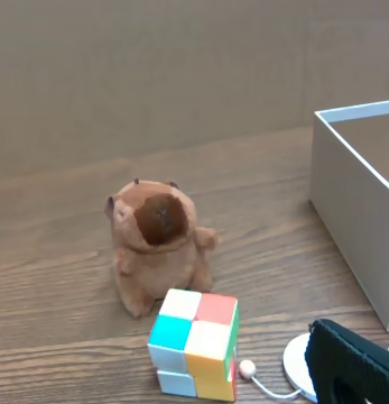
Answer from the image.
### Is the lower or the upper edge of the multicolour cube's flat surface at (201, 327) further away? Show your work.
Normal (right, down, forward): [-0.10, -0.84, -0.53]
Result: Upper.

